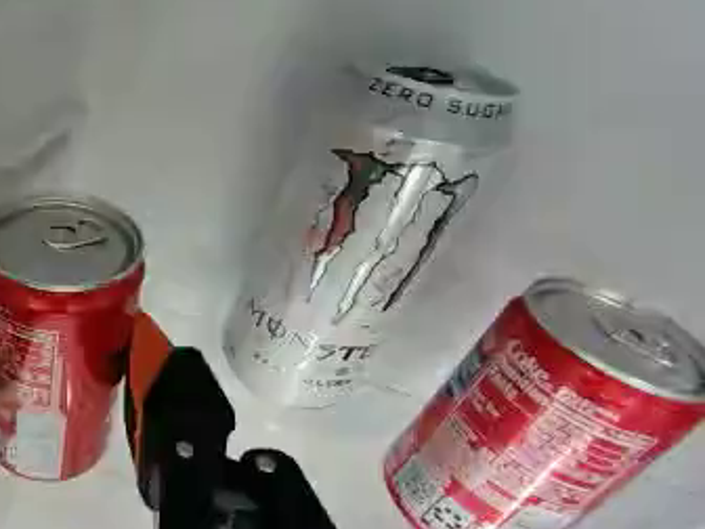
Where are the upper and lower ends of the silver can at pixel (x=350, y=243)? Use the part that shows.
(x=441, y=60) and (x=271, y=401)
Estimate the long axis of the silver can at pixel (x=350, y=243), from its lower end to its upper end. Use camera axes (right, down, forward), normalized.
x=0.37, y=-0.81, z=-0.46
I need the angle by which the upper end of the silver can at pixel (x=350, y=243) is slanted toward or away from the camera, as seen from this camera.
Toward by 28 deg
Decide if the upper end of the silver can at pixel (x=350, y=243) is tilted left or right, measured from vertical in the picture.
Right
